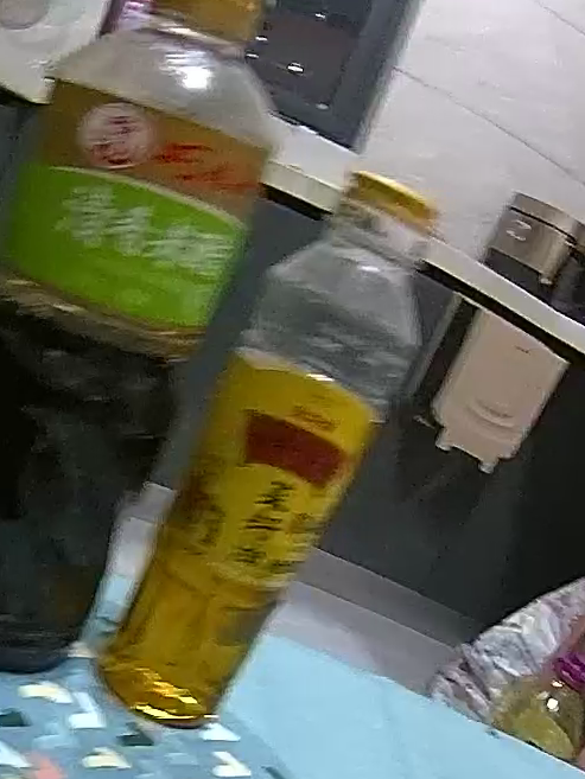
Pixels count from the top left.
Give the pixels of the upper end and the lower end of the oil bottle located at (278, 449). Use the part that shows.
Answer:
(402, 184) and (142, 714)
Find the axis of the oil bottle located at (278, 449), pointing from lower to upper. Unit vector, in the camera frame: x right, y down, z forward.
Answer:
(0.44, -0.89, -0.12)
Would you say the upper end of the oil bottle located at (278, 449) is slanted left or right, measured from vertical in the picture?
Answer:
Right
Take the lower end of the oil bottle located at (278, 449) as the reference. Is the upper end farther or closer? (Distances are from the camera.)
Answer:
Closer
